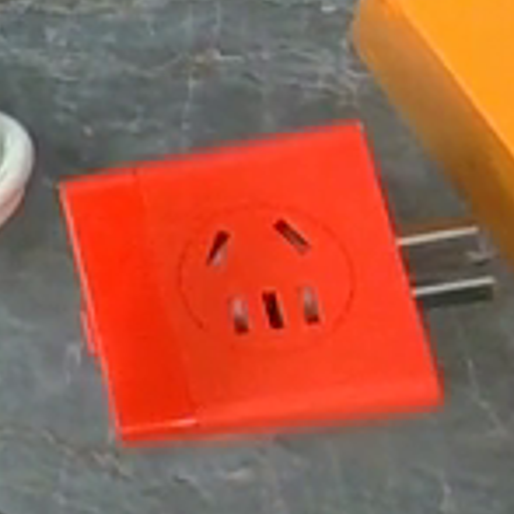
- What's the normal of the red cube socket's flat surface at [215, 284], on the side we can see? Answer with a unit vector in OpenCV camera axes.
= x=0.03, y=-0.16, z=-0.99
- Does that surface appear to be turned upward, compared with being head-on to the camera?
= yes
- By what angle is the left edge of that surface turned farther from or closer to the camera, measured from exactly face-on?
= 0 deg
